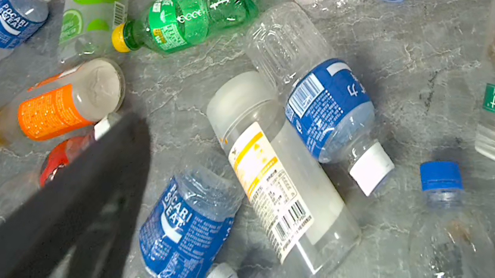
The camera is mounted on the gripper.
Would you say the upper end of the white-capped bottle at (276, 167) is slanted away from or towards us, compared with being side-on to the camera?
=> away from us
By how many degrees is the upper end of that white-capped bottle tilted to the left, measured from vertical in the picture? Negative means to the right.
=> 29
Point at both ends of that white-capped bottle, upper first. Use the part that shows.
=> (228, 80) and (333, 270)
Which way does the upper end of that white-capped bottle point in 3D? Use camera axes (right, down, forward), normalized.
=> x=-0.51, y=-0.78, z=0.36
